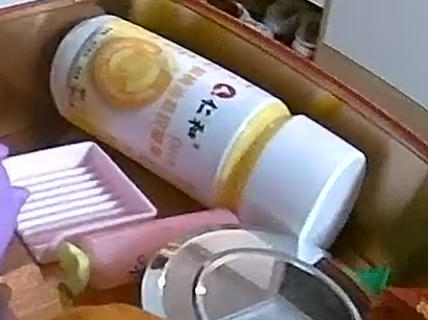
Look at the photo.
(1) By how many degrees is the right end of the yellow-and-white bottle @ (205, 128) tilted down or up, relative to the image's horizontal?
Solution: Down by 29°.
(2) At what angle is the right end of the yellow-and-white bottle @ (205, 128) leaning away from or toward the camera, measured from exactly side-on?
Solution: Toward by 24°.
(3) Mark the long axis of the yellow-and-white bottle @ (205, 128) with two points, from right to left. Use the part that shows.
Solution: (348, 217) and (54, 53)
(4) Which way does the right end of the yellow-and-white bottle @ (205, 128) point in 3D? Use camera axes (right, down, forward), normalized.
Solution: x=0.81, y=0.45, z=-0.37
